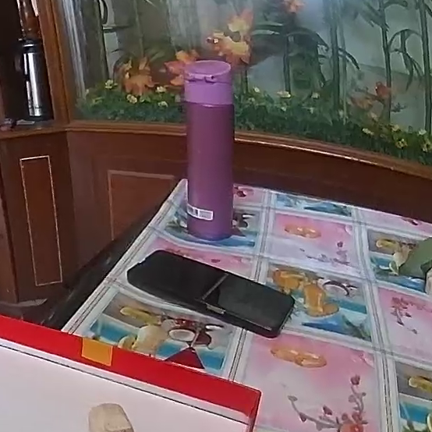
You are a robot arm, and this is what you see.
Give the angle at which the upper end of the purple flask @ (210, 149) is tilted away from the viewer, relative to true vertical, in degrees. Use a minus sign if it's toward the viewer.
0
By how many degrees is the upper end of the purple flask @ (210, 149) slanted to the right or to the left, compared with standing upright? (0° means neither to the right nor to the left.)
0 deg
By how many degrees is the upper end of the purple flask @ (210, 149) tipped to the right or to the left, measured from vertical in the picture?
to the left by 1 deg
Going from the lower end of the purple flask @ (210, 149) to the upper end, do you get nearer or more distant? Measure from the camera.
nearer
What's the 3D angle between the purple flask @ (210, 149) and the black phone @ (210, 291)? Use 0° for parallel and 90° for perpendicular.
88 deg
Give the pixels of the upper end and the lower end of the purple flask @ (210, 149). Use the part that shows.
(206, 59) and (208, 240)
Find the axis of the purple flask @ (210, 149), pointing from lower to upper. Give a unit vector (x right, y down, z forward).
x=0.07, y=-0.94, z=-0.34
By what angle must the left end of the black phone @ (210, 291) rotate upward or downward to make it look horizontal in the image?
turn it downward by 21 deg
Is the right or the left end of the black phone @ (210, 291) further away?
the left end
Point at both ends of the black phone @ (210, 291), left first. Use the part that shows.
(130, 263) and (288, 322)
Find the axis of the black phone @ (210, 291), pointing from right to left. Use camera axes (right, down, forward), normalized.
x=-0.92, y=-0.23, z=0.32
